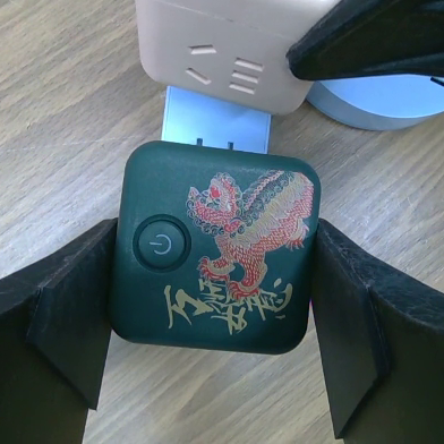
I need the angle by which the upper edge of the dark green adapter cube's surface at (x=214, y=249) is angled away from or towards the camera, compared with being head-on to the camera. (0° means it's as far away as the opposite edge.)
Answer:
6 degrees towards
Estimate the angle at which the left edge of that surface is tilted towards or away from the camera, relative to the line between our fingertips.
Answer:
5 degrees towards
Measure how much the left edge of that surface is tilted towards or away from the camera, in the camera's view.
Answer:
3 degrees towards
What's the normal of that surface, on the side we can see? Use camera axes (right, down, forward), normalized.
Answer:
[0.06, 0.04, -1.00]
